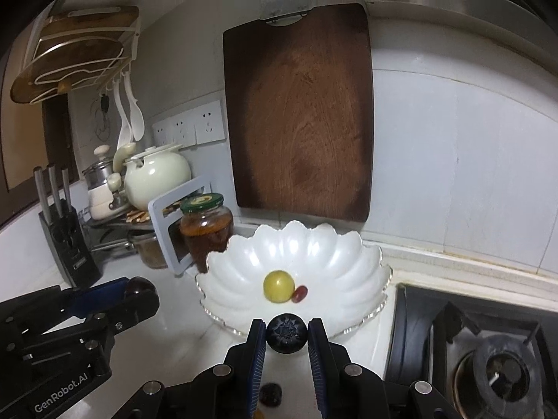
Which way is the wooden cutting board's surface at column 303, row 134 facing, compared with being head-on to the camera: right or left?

left

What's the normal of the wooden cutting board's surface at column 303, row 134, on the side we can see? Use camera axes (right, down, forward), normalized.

[-0.46, 0.33, -0.83]

